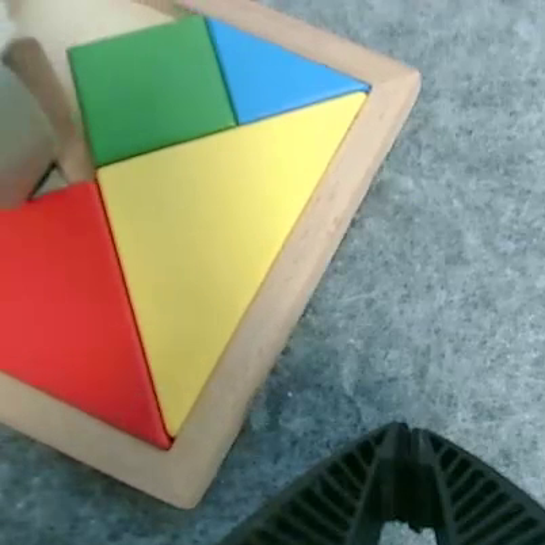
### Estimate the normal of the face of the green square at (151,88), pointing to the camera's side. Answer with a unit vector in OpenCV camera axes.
[-0.23, -0.33, -0.92]

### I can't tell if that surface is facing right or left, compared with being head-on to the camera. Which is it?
left

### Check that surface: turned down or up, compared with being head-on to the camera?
up

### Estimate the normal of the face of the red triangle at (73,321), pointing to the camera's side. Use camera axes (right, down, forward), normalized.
[-0.23, -0.32, -0.92]

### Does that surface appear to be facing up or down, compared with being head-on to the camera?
up

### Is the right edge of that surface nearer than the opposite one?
yes

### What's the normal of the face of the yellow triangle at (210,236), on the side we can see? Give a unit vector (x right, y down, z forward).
[-0.20, -0.31, -0.93]

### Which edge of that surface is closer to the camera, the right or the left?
the right edge

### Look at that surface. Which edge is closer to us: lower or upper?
the lower edge

